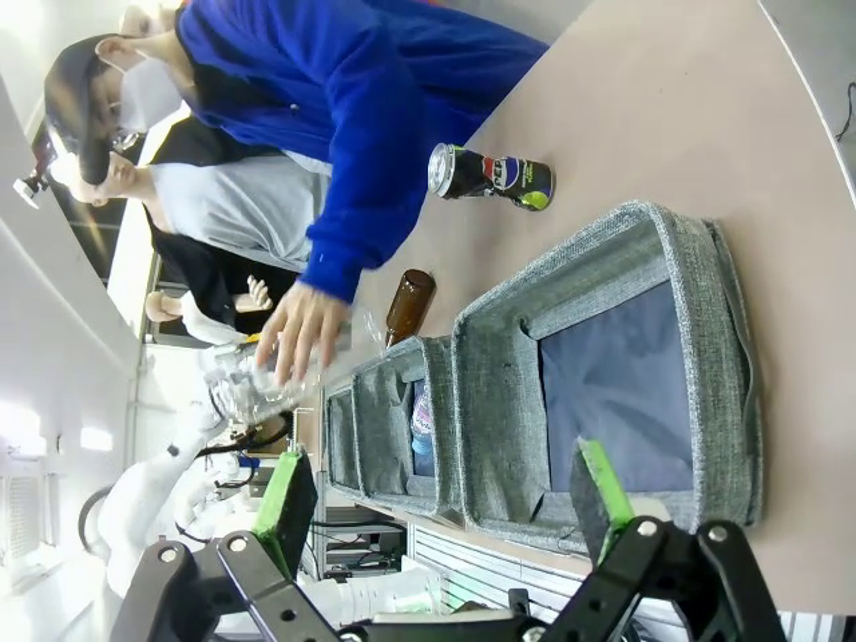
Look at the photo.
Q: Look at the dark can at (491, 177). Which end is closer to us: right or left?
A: the left end
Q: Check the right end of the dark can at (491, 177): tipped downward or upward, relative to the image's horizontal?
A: downward
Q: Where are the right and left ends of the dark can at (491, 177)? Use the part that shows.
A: (554, 188) and (428, 169)
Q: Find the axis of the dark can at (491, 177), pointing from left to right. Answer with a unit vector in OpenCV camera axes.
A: (0.94, 0.01, 0.34)
